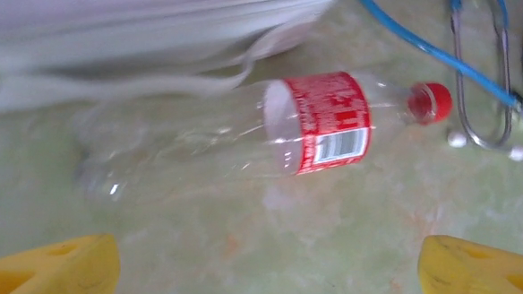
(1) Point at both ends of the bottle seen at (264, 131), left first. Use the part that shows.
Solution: (75, 164) and (451, 98)
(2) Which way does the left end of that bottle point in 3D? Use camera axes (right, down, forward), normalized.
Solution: x=-0.97, y=0.18, z=-0.18
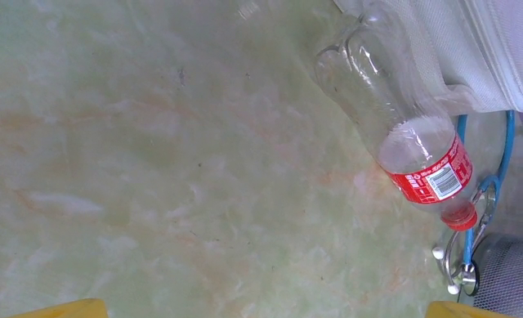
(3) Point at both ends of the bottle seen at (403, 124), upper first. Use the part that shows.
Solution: (339, 23) and (467, 229)
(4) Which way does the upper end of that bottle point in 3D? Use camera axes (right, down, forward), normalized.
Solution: x=-0.64, y=-0.68, z=-0.35
